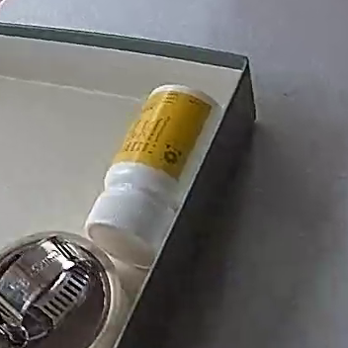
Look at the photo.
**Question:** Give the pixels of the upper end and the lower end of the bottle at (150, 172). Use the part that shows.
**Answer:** (186, 86) and (114, 259)

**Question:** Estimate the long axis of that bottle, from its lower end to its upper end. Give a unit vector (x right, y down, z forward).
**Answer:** [0.33, -0.83, 0.46]

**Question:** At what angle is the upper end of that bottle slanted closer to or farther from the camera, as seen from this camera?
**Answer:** farther by 27 deg

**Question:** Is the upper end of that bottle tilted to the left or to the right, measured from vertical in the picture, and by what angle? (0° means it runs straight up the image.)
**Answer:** right by 23 deg

